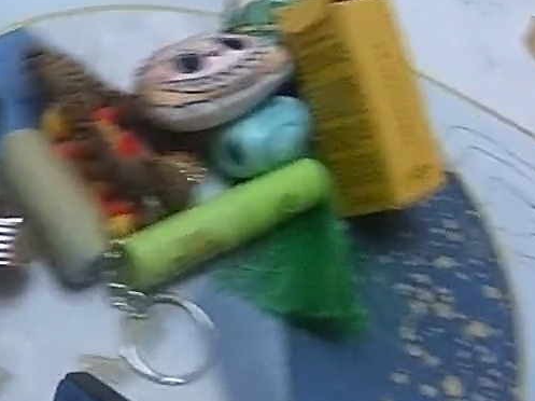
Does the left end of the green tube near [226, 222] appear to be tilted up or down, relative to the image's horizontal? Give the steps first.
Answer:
Ends: left [122, 270]; right [327, 171]
Result: down
